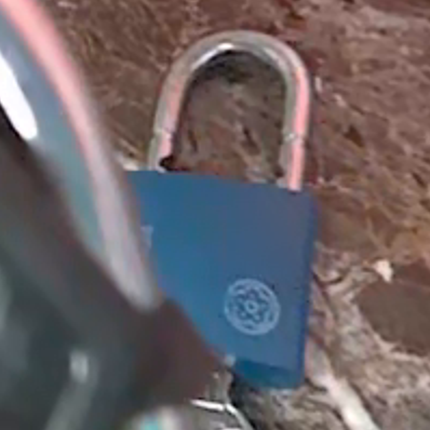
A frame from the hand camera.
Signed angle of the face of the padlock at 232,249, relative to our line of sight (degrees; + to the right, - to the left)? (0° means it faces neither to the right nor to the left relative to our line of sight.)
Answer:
5
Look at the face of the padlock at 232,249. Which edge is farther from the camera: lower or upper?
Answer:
upper
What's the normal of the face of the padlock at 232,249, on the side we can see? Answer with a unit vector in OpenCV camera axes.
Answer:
(0.07, -0.44, -0.90)
